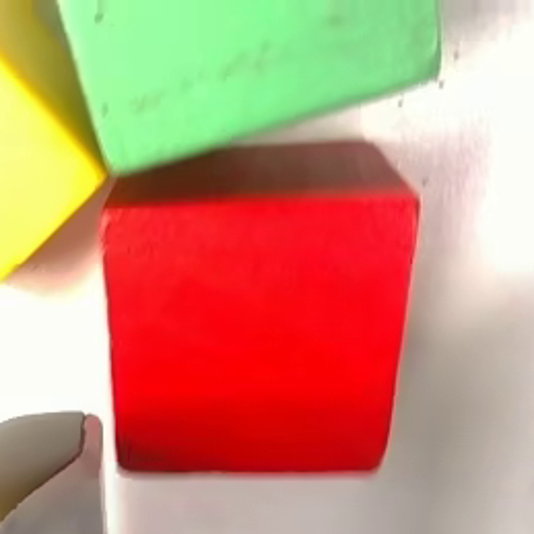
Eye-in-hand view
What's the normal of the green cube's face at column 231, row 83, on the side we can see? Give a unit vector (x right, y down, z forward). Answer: x=0.03, y=0.29, z=-0.96
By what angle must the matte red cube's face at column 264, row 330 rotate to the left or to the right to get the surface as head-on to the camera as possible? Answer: Turn it 2 degrees left
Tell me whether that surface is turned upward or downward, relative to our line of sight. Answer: Down
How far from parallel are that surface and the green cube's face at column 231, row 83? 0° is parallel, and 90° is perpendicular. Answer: 2 degrees
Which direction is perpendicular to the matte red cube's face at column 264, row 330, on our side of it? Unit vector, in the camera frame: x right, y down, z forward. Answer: x=0.03, y=0.25, z=-0.97
